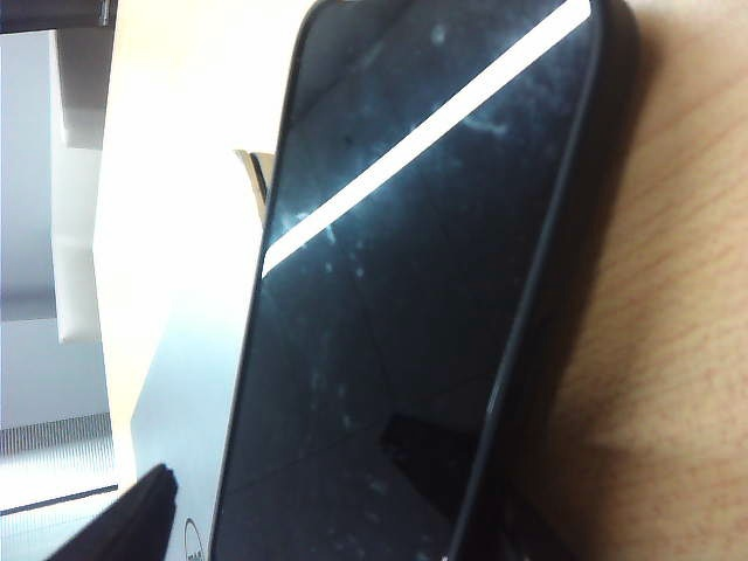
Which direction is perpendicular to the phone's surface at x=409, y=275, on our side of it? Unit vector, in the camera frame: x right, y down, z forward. x=-0.77, y=-0.01, z=-0.64
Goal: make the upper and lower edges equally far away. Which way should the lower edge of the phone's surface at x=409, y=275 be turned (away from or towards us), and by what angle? Turn it away from us by 2 degrees
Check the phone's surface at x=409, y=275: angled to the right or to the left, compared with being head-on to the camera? Left
